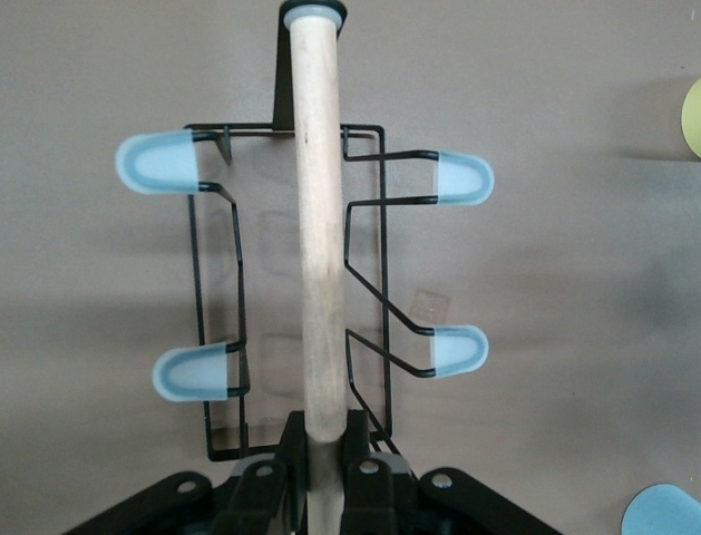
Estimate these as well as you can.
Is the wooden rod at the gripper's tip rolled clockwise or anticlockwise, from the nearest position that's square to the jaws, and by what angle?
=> 0 deg
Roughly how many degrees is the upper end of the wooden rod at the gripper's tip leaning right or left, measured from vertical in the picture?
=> Left by 2 deg
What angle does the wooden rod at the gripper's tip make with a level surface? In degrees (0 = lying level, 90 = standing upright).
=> 1 deg
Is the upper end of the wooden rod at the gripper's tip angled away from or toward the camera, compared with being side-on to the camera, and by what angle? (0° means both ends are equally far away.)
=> Toward the camera by 8 deg
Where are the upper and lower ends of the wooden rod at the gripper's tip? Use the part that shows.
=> (315,13) and (329,534)
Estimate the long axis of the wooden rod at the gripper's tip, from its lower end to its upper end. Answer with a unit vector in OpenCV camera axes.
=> (-0.02, -1.00, -0.08)
